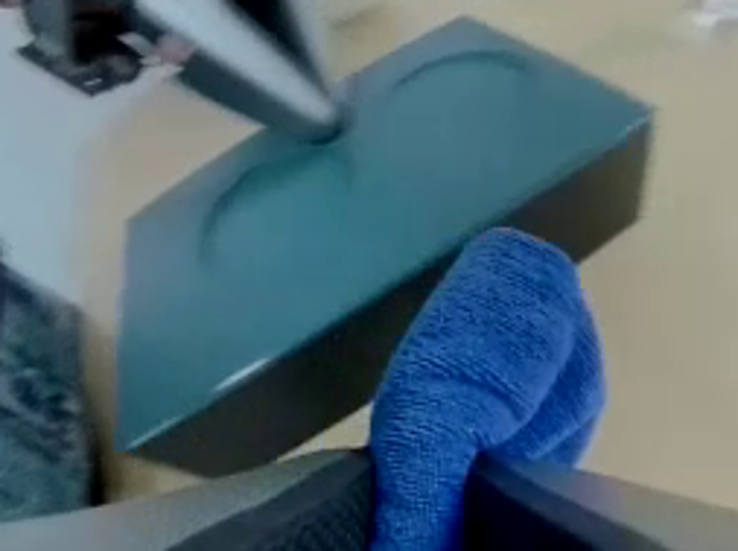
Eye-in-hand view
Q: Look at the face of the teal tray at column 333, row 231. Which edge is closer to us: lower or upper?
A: Lower
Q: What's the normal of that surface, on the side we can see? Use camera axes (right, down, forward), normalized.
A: (-0.38, -0.52, -0.76)
